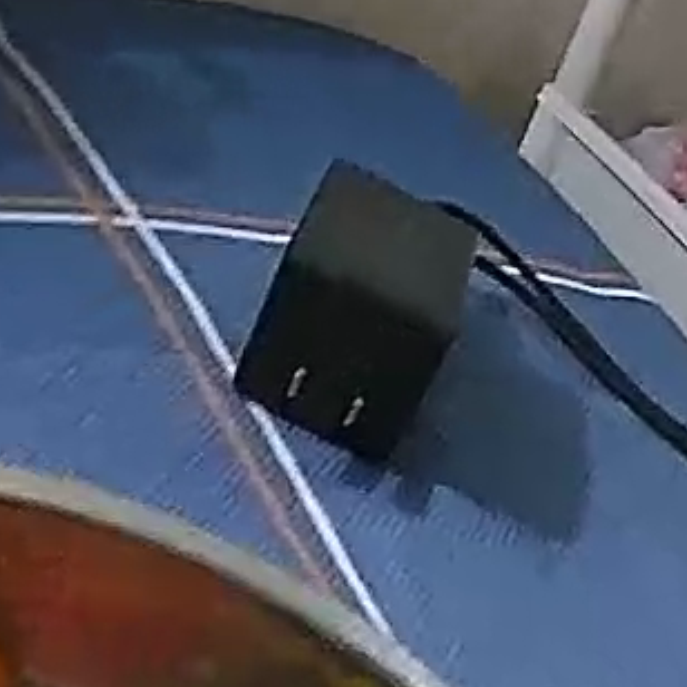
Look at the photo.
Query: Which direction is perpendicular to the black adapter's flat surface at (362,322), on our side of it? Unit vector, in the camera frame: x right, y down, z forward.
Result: [-0.13, 0.41, -0.90]
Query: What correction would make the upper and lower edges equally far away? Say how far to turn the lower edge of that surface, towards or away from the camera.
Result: Turn it 24 degrees towards the camera
